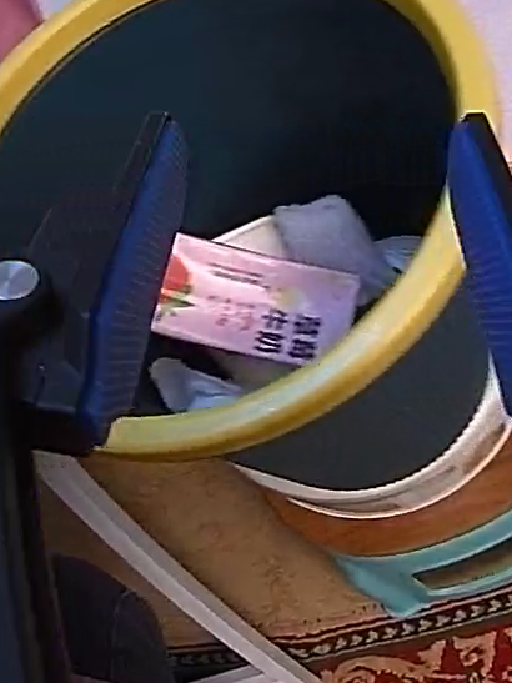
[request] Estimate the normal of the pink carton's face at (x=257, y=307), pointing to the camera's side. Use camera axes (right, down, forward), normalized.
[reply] [0.13, 0.04, -0.99]
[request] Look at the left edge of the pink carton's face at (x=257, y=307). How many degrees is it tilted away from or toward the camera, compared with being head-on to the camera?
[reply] toward by 8°
